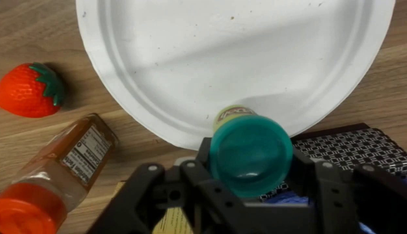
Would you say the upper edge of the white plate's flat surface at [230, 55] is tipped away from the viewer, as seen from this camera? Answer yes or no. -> No.
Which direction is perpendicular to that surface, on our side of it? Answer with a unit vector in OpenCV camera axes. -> (-0.05, 0.47, -0.88)
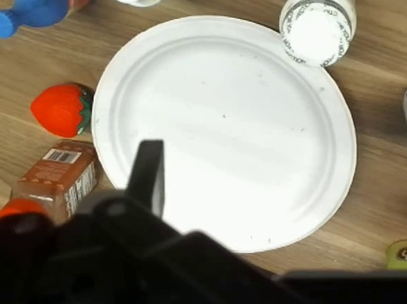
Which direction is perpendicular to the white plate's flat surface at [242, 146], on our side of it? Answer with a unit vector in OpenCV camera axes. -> (-0.25, 0.52, -0.81)
